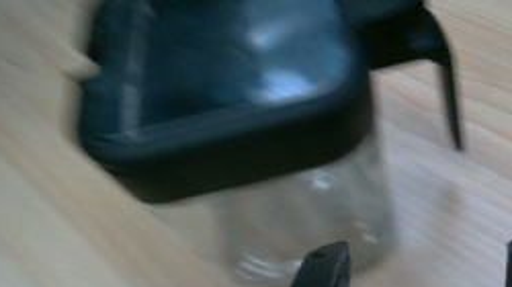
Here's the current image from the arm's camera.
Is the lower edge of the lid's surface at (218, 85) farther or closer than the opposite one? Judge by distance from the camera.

closer

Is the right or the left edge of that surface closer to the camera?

right

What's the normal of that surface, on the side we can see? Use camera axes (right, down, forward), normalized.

(-0.30, -0.62, -0.72)

